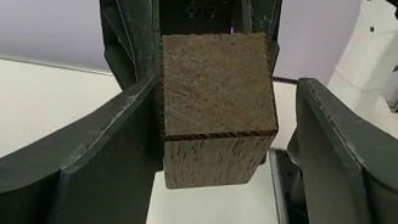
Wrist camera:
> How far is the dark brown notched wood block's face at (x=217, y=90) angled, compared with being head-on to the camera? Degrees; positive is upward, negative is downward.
27
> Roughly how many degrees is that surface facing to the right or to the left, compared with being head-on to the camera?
Right by 5 deg
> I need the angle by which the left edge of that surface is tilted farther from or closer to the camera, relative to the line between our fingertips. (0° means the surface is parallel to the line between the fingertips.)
Closer by 7 deg
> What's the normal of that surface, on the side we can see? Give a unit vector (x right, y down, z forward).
x=0.04, y=-0.41, z=-0.91
